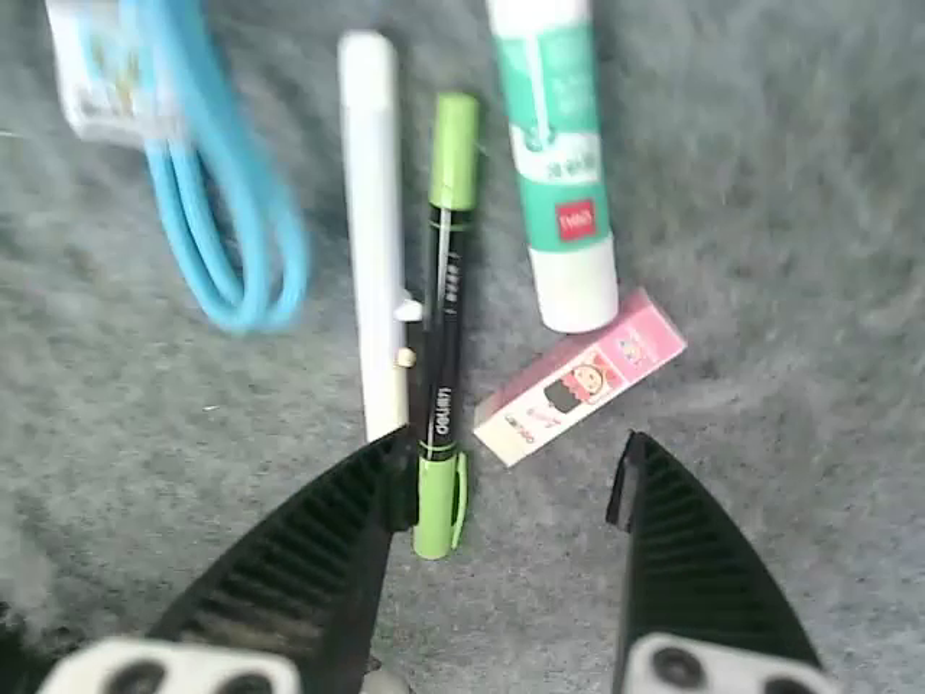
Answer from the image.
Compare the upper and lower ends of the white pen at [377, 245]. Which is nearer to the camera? The upper end.
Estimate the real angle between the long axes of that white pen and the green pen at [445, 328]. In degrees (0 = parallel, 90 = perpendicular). 5°.
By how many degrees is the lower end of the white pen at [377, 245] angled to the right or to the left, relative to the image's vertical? To the right by 5°.
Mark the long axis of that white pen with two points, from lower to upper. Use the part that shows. [393, 438] and [359, 31]
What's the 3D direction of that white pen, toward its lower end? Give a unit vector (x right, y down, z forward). [0.02, 0.90, 0.43]
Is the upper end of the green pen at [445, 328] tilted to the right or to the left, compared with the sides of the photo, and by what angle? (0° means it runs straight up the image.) To the right by 3°.
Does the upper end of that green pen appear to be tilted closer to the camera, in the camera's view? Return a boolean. True
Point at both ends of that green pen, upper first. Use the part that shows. [457, 92] and [434, 559]
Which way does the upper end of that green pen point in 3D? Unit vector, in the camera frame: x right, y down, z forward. [0.06, -0.89, -0.44]
